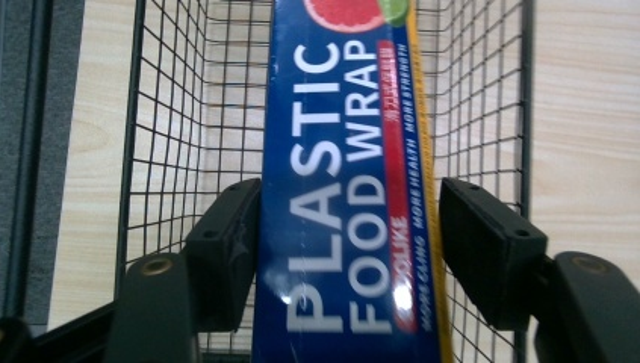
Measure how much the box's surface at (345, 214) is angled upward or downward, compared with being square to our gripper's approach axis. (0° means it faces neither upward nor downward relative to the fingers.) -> up by 30 deg
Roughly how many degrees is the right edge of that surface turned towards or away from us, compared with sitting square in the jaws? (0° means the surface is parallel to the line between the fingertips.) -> towards by 3 deg
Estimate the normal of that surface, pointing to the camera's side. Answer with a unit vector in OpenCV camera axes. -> [-0.06, -0.22, -0.97]
